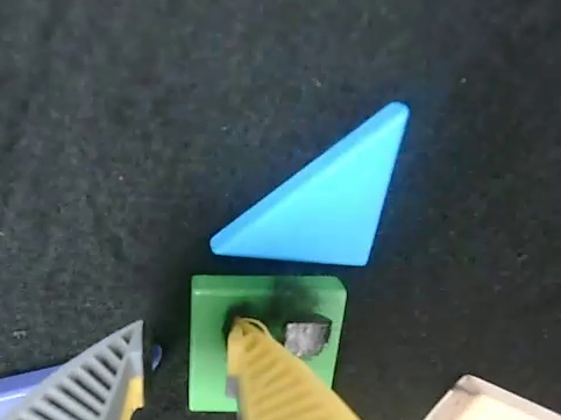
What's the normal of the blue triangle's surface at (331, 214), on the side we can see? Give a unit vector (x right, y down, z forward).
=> (0.23, 0.41, -0.88)
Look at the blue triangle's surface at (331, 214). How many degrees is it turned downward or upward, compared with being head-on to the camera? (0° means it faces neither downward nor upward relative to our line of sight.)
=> Downward by 26 degrees.
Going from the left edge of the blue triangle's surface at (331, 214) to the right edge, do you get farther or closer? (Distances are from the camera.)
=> Farther.
